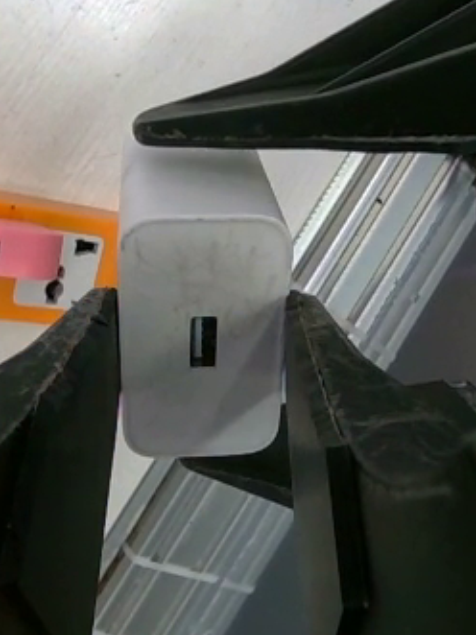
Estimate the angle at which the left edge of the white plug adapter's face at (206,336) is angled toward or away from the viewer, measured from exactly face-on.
6 deg toward the viewer.
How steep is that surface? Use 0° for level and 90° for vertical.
23 deg.
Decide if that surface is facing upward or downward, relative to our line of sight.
Downward.
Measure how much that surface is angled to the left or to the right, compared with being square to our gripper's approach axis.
8 deg to the right.
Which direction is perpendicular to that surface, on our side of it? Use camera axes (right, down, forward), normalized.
(0.13, 0.50, -0.86)
